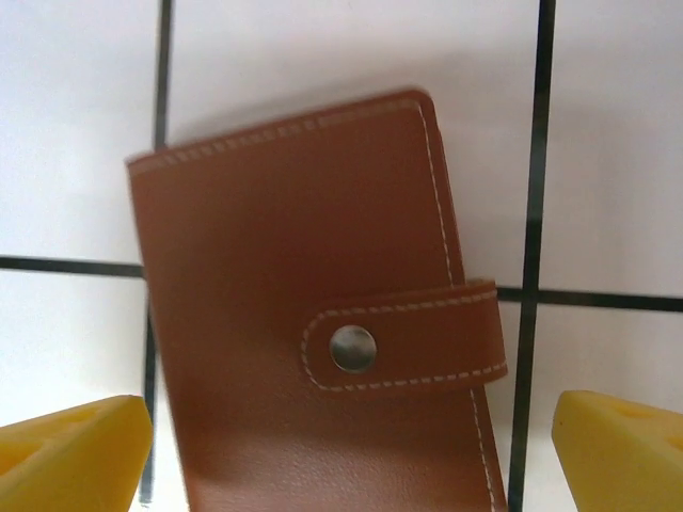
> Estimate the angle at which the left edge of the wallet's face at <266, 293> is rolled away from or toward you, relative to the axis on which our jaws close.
away by 7 deg
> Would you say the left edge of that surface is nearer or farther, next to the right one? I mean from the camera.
farther
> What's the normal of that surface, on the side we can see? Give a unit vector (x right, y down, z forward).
[-0.13, 0.06, -0.99]
